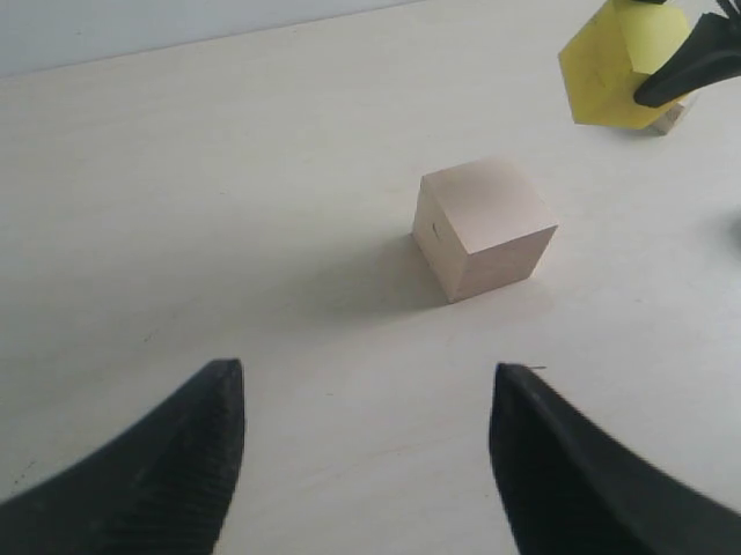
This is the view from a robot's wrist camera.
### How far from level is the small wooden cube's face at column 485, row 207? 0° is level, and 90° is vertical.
1°

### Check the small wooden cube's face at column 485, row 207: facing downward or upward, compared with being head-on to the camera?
up

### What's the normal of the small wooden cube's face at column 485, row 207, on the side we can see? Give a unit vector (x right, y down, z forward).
[0.05, -0.51, -0.86]

